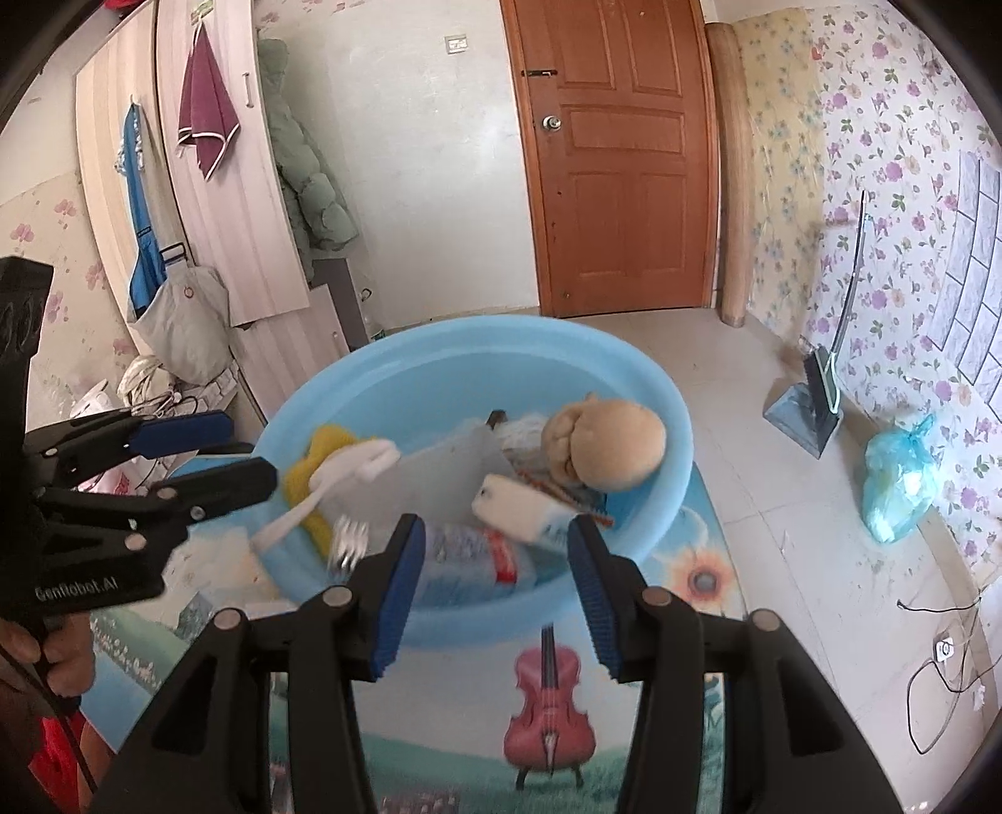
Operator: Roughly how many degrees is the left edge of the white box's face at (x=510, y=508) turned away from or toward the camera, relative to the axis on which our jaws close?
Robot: 33 deg away.
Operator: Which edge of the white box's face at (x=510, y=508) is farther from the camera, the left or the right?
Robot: Left.
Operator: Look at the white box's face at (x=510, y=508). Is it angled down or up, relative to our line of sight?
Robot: Up.
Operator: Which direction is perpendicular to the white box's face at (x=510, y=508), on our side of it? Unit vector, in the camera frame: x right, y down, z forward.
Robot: [-0.53, -0.55, -0.64]
